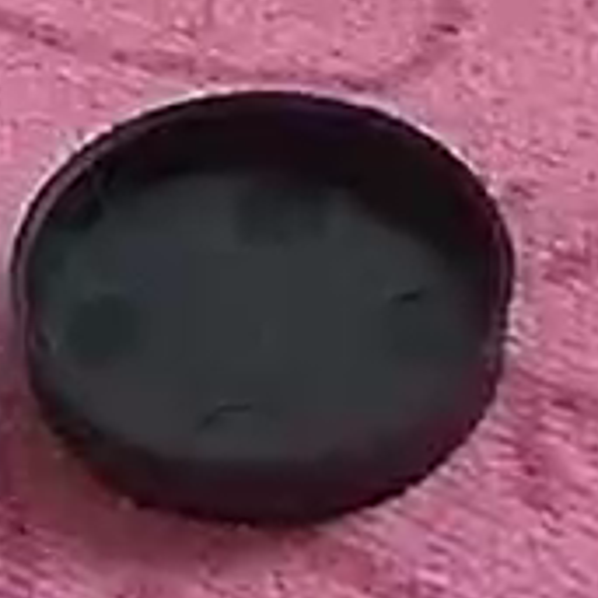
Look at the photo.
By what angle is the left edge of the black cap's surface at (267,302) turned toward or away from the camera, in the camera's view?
away from the camera by 3 degrees
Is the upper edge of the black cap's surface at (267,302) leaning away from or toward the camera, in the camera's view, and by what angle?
away from the camera by 41 degrees
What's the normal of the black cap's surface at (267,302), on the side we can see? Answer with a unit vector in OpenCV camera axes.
x=-0.03, y=-0.66, z=-0.75
